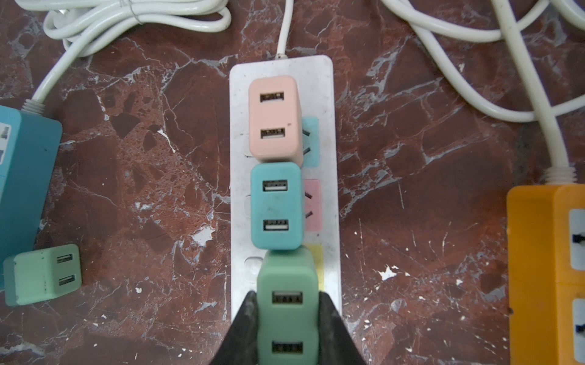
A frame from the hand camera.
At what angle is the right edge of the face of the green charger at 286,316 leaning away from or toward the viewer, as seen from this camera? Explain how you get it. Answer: Normal (right, down, forward): (-0.01, -0.09, -1.00)
Result: 2° toward the viewer
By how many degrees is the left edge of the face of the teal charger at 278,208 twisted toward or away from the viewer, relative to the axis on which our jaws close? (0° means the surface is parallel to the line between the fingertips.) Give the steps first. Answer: Normal (right, down, forward): (-0.09, -0.09, -0.99)
Line between the fingertips: (1.00, 0.00, 0.05)
Result: 8° away from the viewer
